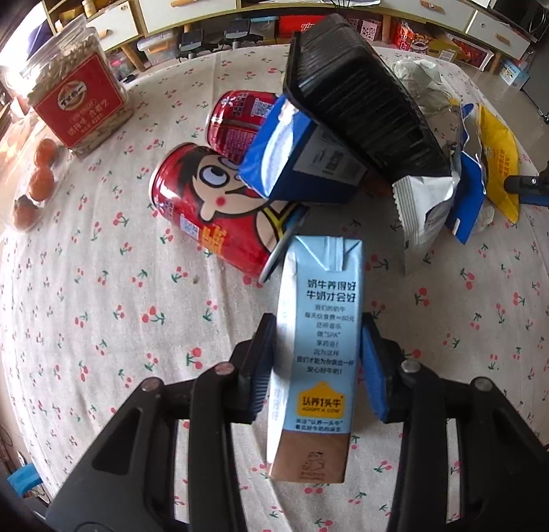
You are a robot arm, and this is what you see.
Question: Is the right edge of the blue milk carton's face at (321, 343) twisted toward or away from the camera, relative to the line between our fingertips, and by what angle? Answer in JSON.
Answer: {"direction": "away", "degrees": 3}

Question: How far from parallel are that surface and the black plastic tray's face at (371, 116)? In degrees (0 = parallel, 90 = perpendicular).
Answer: 75 deg.

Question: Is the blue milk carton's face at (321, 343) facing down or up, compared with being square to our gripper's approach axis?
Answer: Up.

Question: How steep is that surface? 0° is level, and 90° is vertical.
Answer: 5 deg.

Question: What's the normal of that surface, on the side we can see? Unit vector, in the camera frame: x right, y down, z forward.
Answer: [-0.10, -0.32, -0.94]

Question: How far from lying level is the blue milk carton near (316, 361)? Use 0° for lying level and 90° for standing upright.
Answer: 4 deg.

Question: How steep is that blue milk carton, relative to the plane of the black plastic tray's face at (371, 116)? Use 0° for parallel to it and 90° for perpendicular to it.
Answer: 68 deg.

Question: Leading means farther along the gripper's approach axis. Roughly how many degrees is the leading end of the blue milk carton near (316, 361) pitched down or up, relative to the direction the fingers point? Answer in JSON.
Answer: {"direction": "up", "degrees": 54}

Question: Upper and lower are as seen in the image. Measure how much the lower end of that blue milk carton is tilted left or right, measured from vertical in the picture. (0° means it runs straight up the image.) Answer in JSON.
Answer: {"direction": "left", "degrees": 4}

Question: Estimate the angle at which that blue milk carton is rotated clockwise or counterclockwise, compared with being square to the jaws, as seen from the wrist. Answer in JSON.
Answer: {"direction": "clockwise", "degrees": 5}

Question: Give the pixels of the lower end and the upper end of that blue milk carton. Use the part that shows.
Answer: (307, 483) and (324, 236)

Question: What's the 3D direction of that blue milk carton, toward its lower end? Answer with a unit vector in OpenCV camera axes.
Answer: [-0.12, 0.94, -0.31]

